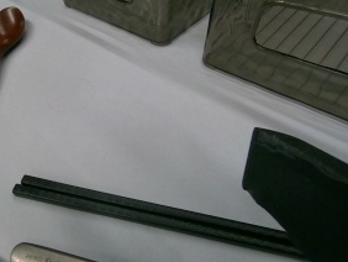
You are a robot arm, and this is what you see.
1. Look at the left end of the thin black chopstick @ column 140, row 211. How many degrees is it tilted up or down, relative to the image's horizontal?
12 deg up
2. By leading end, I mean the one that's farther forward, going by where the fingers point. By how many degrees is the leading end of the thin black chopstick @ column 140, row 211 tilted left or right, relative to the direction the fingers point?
71 deg left
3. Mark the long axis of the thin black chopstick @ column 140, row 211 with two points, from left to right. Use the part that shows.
column 14, row 183 and column 302, row 247
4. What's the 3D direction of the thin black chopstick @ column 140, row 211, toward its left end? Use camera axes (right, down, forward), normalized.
x=-0.99, y=-0.12, z=-0.01
